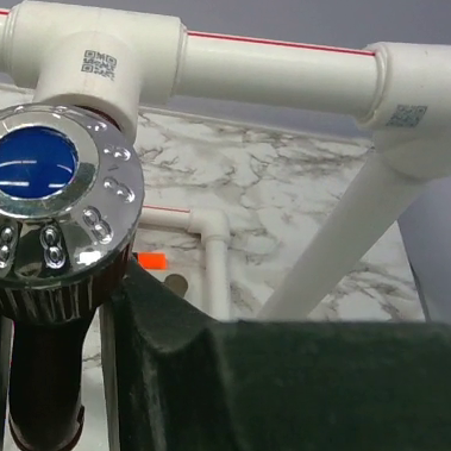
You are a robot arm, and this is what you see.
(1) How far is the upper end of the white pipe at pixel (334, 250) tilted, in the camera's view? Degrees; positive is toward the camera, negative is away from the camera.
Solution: 50
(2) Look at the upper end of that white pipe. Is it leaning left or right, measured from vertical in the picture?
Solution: right
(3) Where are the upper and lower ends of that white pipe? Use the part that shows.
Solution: (403, 167) and (271, 327)
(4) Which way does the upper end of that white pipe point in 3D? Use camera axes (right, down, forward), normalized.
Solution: x=0.26, y=-0.57, z=-0.78
